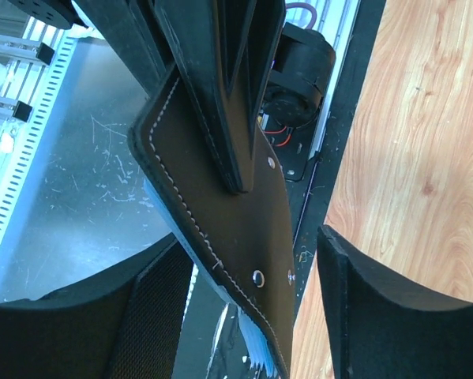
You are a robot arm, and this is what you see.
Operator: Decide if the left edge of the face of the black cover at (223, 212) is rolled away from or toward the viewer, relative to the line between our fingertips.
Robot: toward
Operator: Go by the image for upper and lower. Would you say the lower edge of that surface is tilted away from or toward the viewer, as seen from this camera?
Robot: toward
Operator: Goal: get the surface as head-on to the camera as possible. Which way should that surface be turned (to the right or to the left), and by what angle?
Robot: turn it 64 deg left
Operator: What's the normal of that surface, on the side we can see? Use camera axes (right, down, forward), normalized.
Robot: x=0.90, y=-0.21, z=-0.38
